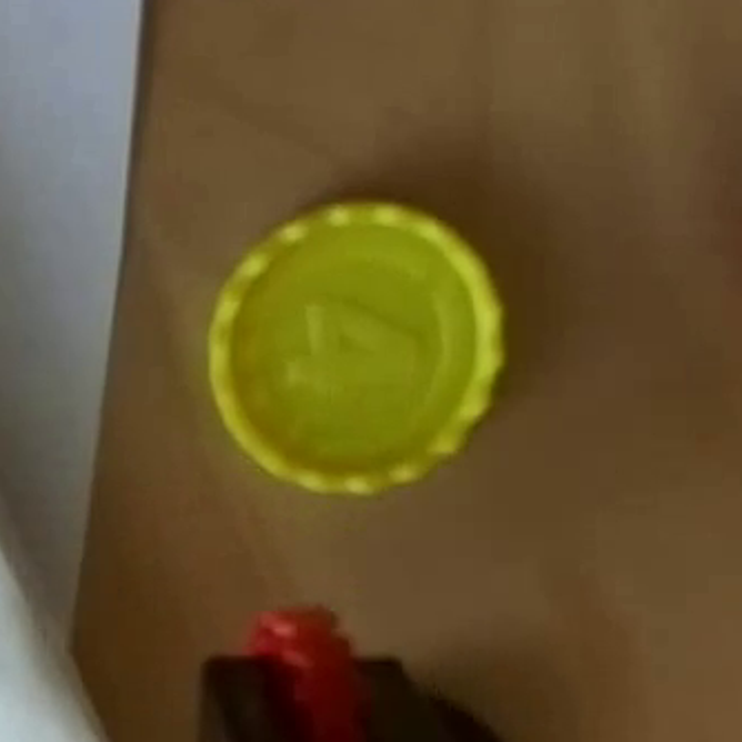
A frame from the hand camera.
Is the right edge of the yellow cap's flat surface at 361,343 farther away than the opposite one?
Yep
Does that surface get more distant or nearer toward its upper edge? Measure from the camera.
Nearer
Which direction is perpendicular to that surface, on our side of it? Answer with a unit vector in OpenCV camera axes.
(0.22, 0.19, -0.96)
